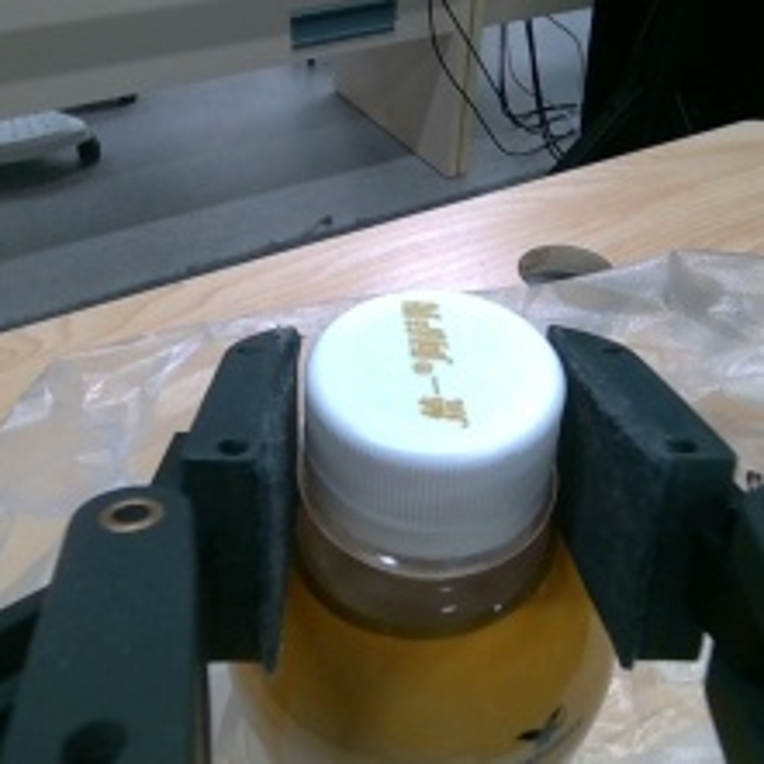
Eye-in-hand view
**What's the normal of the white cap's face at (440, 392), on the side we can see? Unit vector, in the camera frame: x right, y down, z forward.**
(0.07, -0.76, -0.65)

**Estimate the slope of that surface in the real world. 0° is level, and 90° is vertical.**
3 degrees.

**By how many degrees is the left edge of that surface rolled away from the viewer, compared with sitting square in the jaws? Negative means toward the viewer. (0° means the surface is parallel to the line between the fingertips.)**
-2

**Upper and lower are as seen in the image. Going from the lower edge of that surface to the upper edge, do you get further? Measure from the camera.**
Yes.

